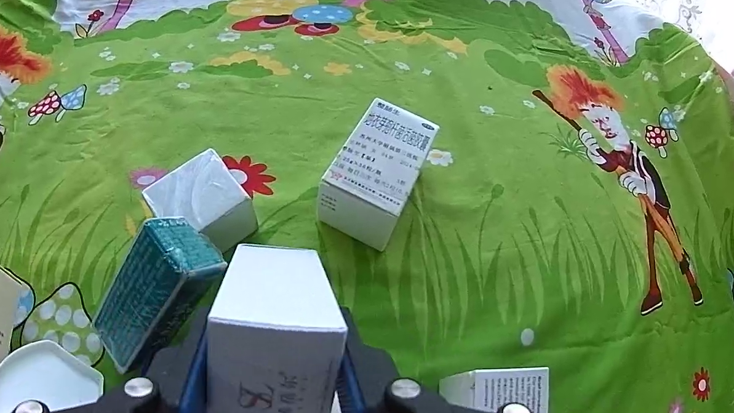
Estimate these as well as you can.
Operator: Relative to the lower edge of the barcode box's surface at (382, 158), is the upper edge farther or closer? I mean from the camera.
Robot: farther
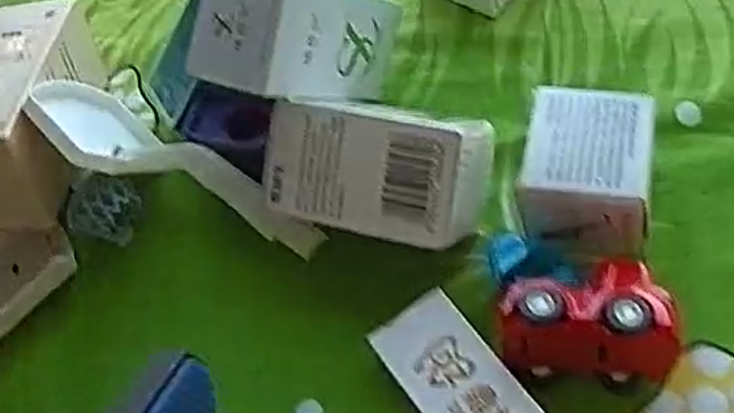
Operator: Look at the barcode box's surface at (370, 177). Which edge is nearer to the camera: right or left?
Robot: the right edge
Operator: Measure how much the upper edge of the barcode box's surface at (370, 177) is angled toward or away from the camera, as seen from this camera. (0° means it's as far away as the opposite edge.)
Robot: toward the camera by 5°
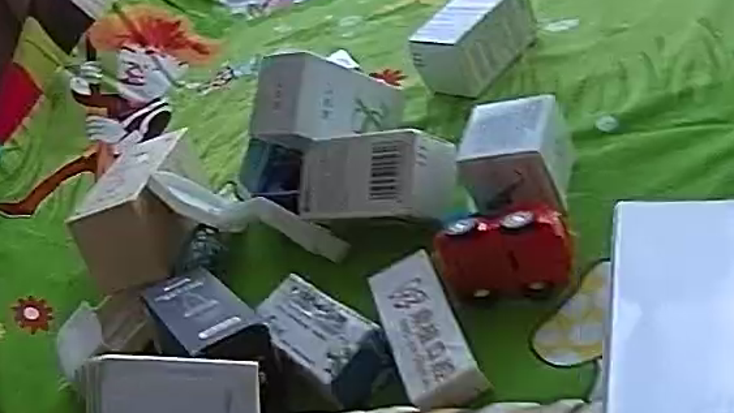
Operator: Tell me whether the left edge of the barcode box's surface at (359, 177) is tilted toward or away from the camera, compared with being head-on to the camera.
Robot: away from the camera
